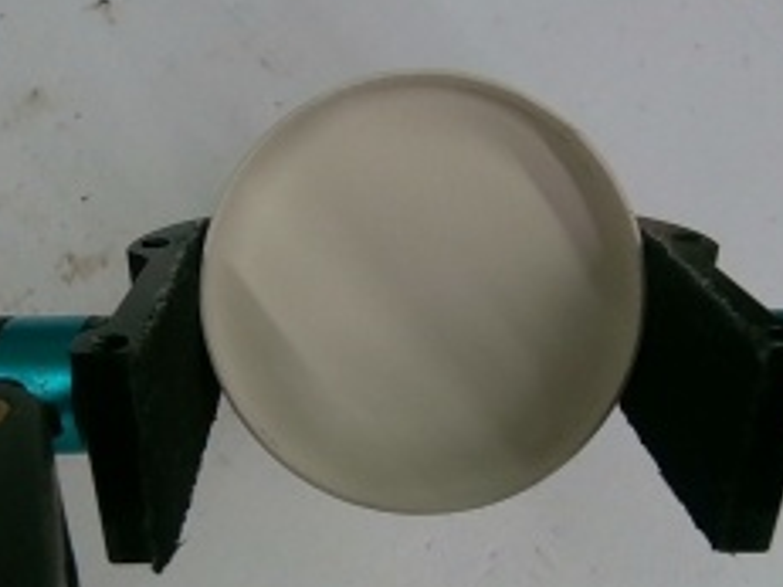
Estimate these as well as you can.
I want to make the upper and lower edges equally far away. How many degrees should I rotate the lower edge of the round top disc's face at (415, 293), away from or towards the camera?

Turn it away from the camera by 2°

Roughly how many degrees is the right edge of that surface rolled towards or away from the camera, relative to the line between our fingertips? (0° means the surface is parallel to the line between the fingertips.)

Towards by 2°

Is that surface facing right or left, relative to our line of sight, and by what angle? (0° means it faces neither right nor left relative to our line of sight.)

Right by 3°

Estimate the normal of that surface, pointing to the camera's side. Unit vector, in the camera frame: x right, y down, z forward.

[0.01, -0.03, -1.00]

